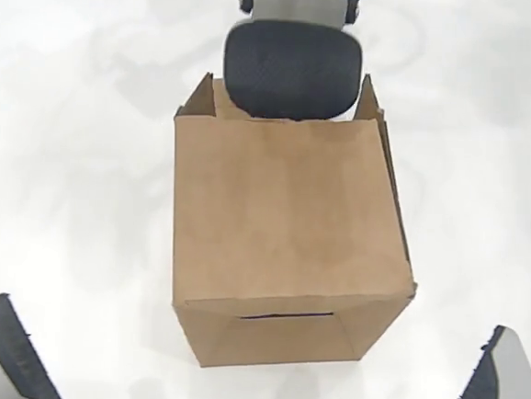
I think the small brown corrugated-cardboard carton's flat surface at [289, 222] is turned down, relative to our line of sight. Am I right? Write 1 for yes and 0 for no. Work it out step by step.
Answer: Normal (right, down, forward): x=0.06, y=-0.56, z=-0.82
Result: 0
